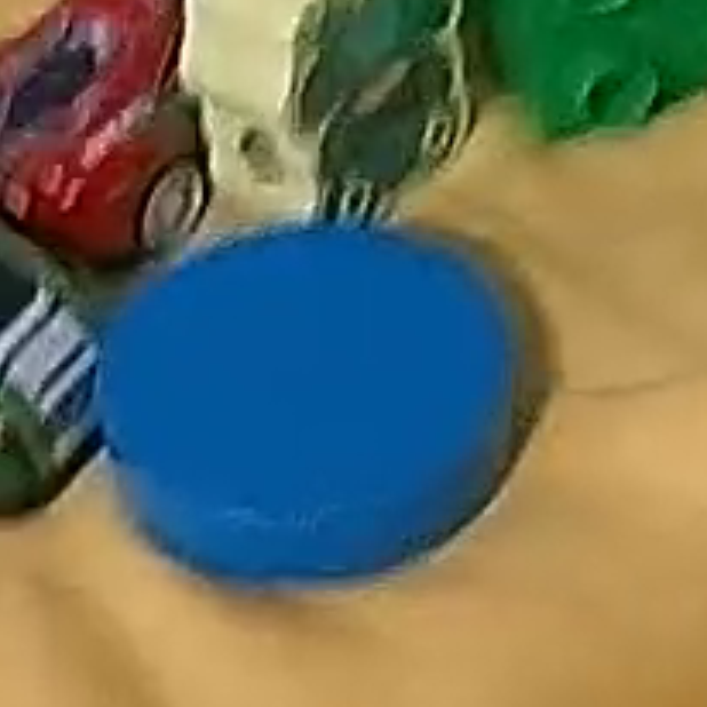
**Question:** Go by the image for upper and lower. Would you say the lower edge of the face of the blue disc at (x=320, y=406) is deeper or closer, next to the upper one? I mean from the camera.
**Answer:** Closer.

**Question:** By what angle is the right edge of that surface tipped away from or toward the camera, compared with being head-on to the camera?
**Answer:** Toward the camera by 6°.

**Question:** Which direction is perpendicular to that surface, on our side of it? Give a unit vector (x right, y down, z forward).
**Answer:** x=-0.07, y=-0.66, z=-0.75

